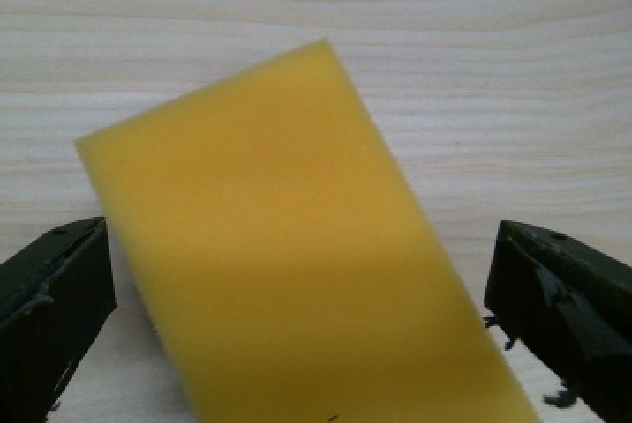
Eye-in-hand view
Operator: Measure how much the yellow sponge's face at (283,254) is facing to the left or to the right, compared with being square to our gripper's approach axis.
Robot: 1° to the right
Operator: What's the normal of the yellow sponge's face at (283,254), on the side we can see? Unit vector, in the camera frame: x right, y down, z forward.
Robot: (0.14, -0.15, -0.98)
